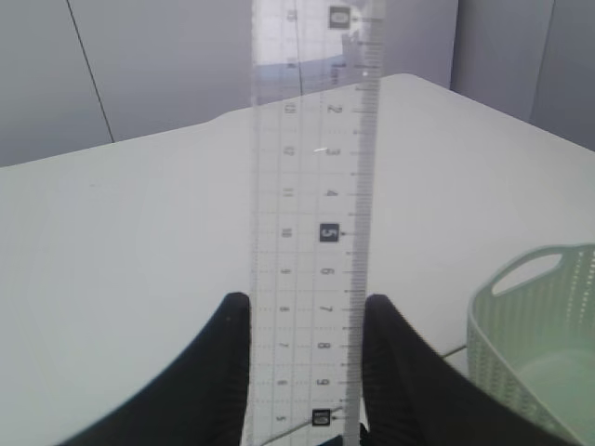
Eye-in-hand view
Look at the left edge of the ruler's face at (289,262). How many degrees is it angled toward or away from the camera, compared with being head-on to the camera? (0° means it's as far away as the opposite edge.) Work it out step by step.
Normal (right, down, forward): [0.04, 0.21, -0.98]
Result: 2 degrees toward the camera

